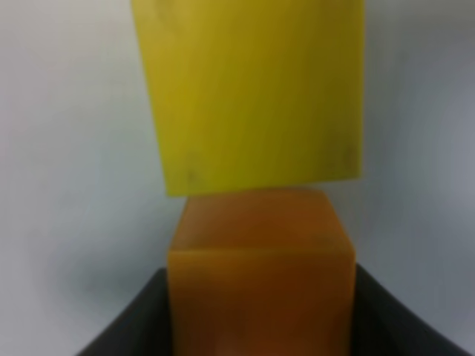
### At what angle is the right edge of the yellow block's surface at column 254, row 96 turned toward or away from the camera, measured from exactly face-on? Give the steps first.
Normal (right, down, forward): (0.02, 0.32, -0.95)
Result: Away from the camera by 3°

